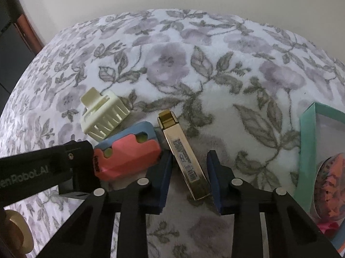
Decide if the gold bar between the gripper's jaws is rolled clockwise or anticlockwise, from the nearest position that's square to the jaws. Anticlockwise.
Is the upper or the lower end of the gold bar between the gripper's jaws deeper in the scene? Upper.
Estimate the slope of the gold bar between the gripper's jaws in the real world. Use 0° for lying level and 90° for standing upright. 0 deg.
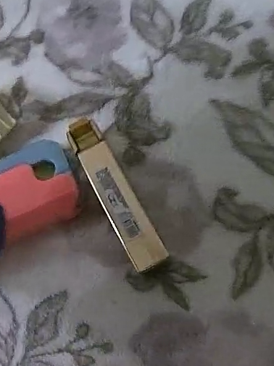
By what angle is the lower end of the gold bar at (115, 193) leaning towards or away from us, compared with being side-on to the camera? Towards by 22 deg.
